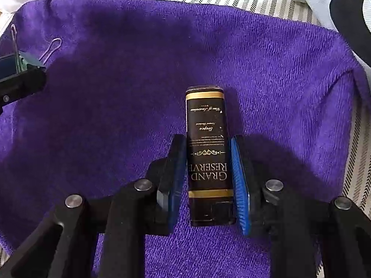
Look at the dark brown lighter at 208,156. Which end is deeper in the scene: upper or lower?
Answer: The upper end.
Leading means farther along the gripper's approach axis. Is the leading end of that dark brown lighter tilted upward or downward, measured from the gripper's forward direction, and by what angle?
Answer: Upward by 47 deg.
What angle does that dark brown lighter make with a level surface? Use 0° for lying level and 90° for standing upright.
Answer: 1 deg.
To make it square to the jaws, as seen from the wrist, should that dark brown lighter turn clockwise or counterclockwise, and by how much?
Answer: Turn it clockwise by 5 deg.
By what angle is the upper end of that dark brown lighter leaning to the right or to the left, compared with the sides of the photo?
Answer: To the left by 4 deg.
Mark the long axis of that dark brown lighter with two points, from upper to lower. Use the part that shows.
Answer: 203,86 and 213,225
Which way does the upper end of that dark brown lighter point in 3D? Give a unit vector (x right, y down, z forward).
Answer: [-0.03, -0.97, 0.25]
